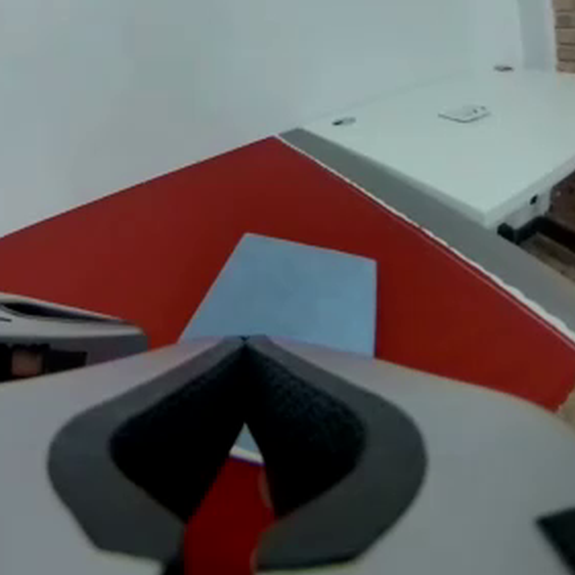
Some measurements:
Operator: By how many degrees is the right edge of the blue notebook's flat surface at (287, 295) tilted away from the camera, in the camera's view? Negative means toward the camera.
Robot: 12
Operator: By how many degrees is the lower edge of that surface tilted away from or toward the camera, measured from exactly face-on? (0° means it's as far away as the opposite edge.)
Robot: toward by 37°
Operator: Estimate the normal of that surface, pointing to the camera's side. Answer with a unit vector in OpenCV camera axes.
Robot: (0.16, -0.62, -0.77)
